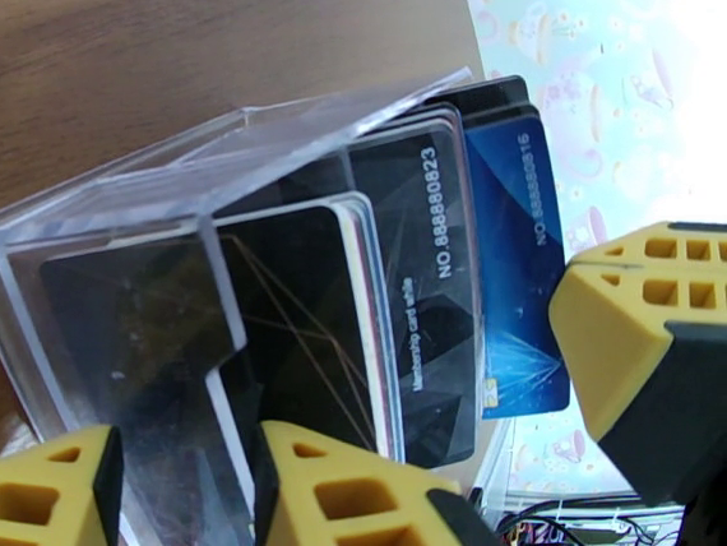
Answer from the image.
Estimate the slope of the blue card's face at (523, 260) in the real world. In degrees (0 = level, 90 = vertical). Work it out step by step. Normal (right, down, forward): [0.04, 0.34, -0.94]
Up: [0.90, 0.02, -0.43]
Result: 63°
